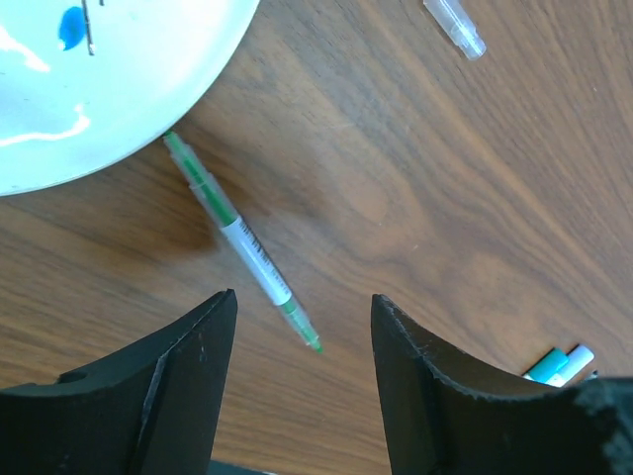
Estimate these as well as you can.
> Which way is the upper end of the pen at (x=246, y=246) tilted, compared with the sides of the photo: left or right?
Left
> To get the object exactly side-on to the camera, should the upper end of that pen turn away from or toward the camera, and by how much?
Turn it 30° away from the camera
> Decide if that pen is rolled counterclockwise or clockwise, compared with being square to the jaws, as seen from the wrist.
Counterclockwise
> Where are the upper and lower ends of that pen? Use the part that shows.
(x=167, y=132) and (x=320, y=352)
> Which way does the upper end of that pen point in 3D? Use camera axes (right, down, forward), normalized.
(-0.42, -0.75, -0.52)
